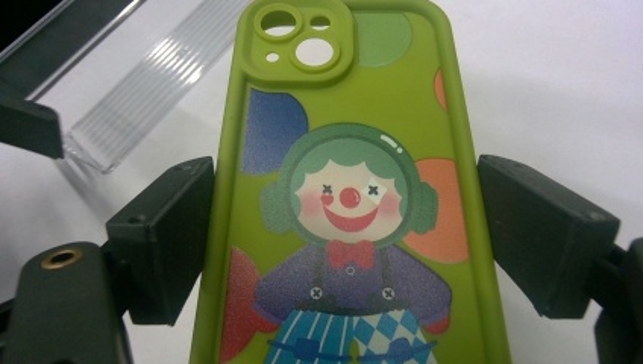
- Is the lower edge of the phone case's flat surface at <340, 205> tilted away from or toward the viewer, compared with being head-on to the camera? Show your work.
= Normal (right, down, forward): (-0.02, -0.37, -0.93)
Result: Toward the viewer.
